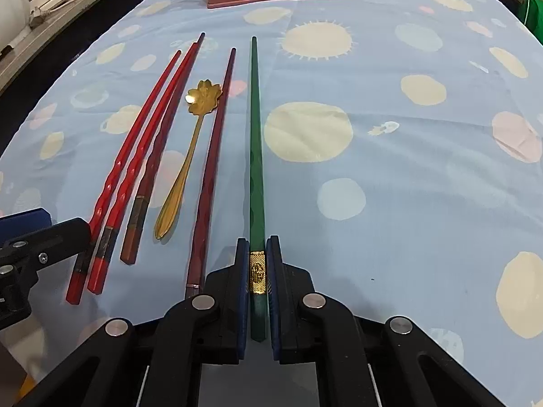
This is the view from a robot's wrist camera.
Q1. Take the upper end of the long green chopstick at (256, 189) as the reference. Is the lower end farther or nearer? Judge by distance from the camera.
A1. nearer

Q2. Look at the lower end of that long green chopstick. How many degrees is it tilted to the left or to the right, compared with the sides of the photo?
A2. right by 1 deg

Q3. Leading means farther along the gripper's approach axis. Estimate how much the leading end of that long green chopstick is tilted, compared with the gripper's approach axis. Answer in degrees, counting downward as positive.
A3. -38

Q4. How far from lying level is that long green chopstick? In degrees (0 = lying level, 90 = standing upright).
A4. 3 deg

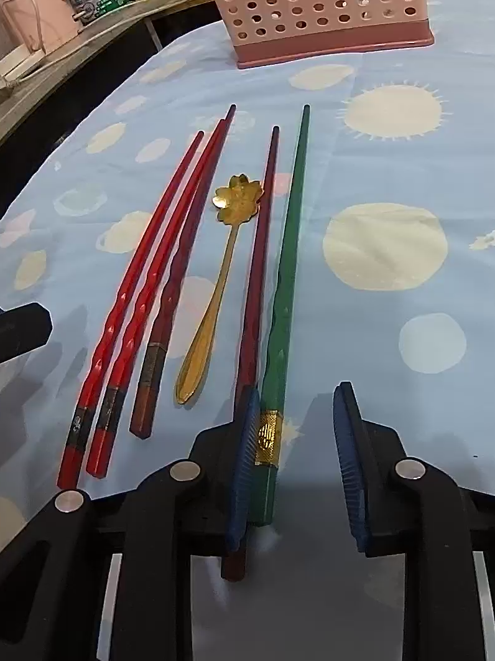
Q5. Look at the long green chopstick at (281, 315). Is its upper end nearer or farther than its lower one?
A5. farther

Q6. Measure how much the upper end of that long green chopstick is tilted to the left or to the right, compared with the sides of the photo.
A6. right by 6 deg

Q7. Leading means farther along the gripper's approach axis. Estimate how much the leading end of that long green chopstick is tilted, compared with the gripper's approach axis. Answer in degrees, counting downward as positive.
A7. -42

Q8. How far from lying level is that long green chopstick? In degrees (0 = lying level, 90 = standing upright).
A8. 1 deg

